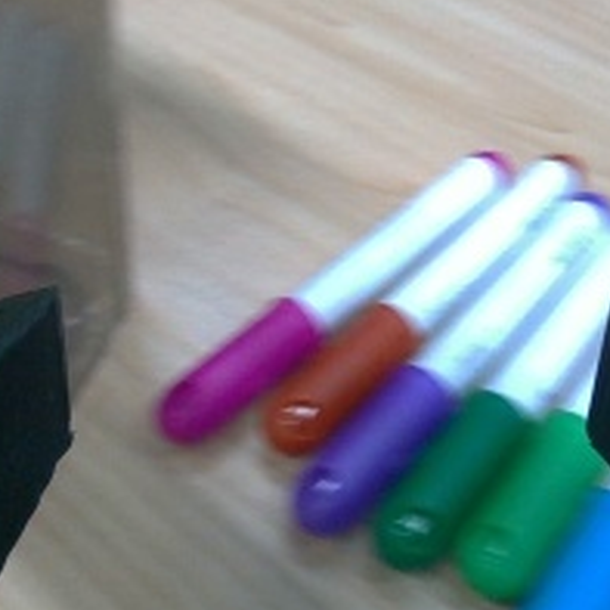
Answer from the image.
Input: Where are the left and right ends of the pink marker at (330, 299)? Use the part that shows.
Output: (163, 432) and (503, 159)
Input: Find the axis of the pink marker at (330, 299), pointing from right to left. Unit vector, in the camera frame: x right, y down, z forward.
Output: [-0.70, 0.56, -0.45]
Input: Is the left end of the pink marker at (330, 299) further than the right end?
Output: no
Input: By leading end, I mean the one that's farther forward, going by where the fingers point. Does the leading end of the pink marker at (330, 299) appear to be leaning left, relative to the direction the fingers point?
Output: no
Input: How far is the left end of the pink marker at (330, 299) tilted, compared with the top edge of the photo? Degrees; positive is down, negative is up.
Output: 39
